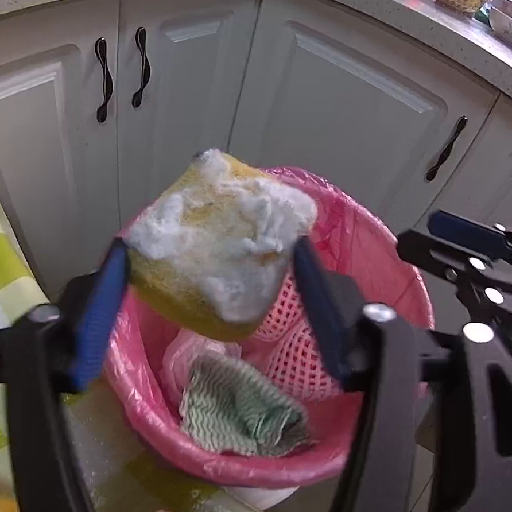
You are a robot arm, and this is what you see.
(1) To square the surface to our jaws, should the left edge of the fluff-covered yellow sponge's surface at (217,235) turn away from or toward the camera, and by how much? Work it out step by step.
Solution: Normal (right, down, forward): (0.13, -0.37, -0.92)
Line between the fingertips: (0.99, -0.01, 0.14)
Result: 0°
